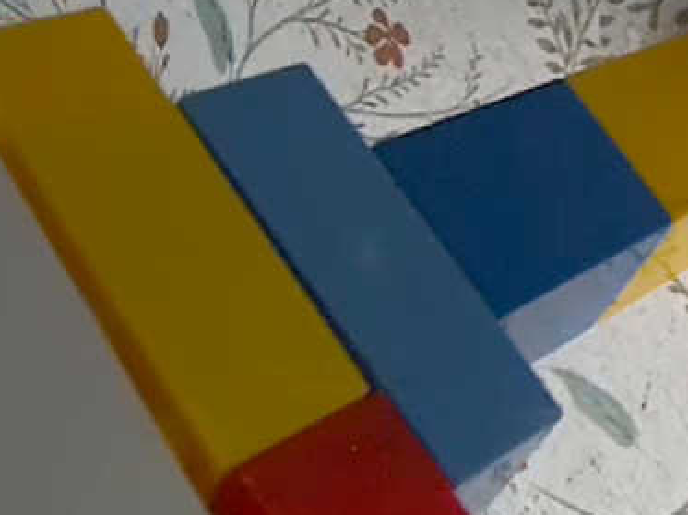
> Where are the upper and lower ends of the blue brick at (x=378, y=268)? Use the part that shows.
(x=236, y=68) and (x=514, y=458)
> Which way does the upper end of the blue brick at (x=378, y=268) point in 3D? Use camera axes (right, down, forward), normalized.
(-0.56, -0.80, 0.21)
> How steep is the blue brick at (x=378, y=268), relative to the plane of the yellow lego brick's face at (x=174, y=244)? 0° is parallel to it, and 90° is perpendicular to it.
1°
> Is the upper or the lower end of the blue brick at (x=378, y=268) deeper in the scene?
upper
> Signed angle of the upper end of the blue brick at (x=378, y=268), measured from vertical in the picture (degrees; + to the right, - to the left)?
-35
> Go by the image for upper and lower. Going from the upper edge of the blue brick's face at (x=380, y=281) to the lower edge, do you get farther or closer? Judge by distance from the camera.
closer
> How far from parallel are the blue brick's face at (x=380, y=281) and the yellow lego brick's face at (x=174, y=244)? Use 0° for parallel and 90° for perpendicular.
3°
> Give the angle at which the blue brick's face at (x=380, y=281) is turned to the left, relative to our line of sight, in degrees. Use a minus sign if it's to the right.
-24
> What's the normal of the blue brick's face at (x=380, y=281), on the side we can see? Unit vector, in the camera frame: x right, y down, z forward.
(0.35, -0.46, -0.82)
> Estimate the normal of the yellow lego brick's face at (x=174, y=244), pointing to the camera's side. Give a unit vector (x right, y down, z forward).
(0.31, -0.46, -0.84)
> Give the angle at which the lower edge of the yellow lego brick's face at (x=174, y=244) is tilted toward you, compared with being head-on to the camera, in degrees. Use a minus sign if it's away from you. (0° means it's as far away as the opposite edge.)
29
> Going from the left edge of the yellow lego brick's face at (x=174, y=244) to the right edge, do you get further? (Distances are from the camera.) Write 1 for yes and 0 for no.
1
